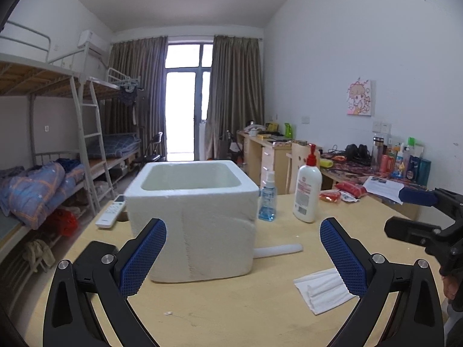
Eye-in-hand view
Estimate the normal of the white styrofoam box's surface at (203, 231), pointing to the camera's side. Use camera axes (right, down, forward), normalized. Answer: x=0.24, y=0.29, z=-0.93
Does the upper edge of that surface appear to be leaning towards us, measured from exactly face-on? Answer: Yes.
